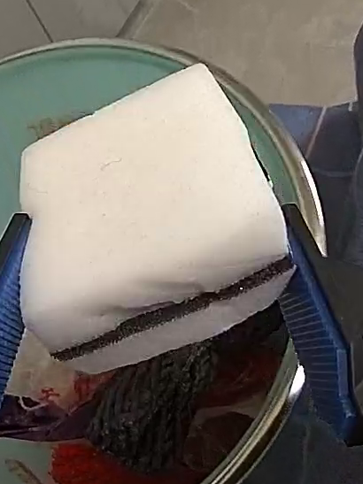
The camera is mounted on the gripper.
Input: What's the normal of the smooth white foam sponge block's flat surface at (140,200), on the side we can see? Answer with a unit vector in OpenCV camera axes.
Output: (-0.27, -0.54, -0.79)
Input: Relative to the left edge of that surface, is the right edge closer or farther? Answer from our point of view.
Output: Closer
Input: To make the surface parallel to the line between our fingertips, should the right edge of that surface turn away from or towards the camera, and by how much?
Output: Turn it 19 degrees away from the camera
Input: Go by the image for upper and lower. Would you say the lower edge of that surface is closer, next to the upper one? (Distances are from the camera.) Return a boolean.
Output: True
